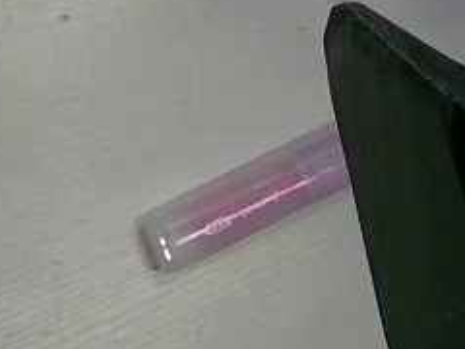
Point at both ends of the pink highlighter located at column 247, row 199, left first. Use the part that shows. column 147, row 249 and column 347, row 148
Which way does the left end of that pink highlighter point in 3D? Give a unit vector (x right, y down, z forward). [-0.84, 0.41, -0.36]
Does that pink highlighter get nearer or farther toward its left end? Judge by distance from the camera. nearer
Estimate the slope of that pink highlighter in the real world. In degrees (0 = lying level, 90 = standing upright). 4°
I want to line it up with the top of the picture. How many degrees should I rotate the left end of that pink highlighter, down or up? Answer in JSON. {"turn": "up", "degrees": 27}
